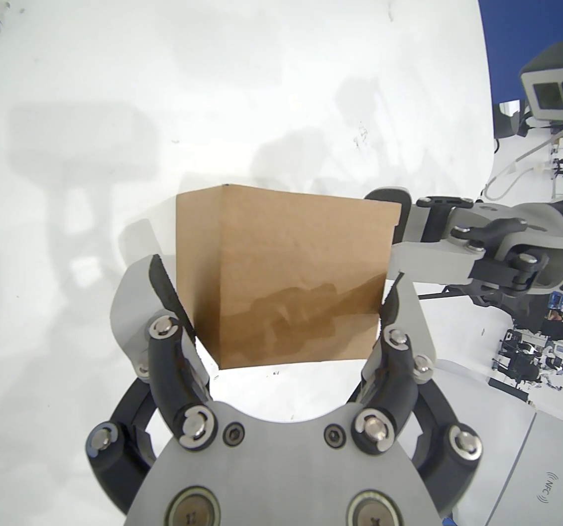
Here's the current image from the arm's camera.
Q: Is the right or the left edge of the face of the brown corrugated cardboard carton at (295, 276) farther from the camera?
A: the right edge
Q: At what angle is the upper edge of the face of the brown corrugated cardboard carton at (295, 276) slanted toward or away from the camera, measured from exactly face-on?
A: toward the camera by 15°
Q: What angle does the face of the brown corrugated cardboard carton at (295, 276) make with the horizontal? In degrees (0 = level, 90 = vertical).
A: 21°
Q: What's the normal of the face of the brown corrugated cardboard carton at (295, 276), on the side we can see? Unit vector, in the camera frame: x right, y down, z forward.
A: [0.26, 0.19, -0.95]
